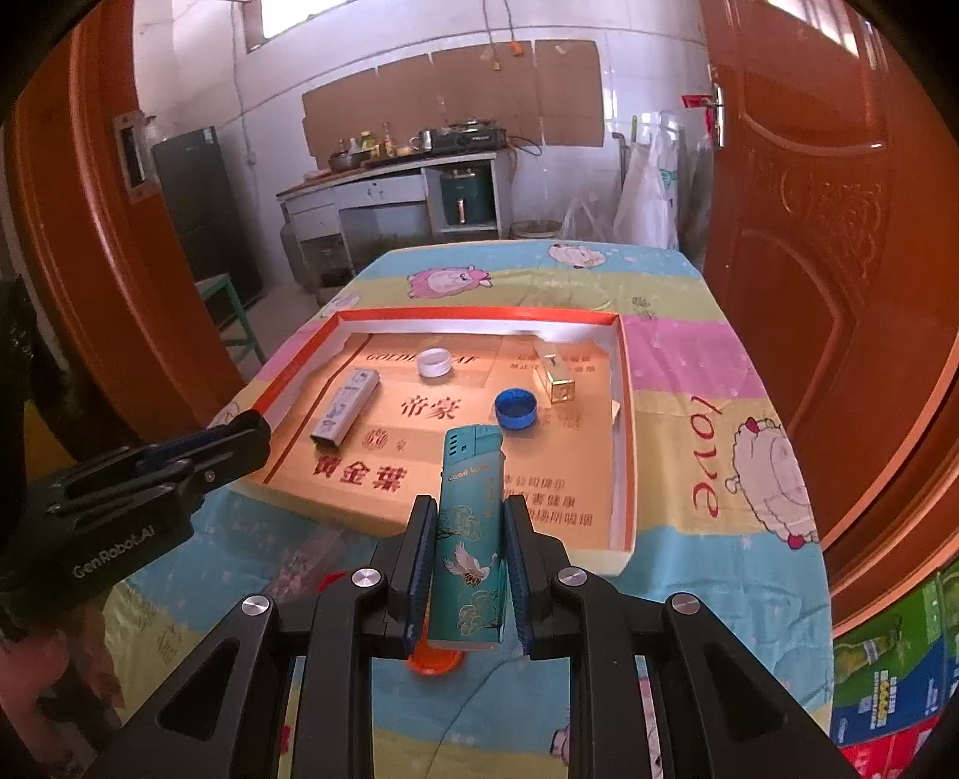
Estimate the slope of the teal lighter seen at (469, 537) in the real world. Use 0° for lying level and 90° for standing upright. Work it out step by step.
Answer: Ends: lower (464, 649); upper (473, 424)
Axis, upper to lower (right, down, forward): (-0.02, 0.67, -0.74)
Up: (-0.11, -0.76, -0.64)
Result: 2 deg.
